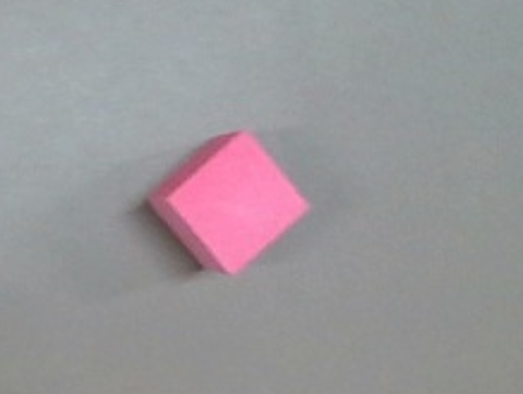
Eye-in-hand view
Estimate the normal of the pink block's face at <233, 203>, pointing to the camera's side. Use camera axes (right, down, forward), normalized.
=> (0.27, -0.05, -0.96)
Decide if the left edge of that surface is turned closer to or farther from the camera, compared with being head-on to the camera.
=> Closer to the camera.
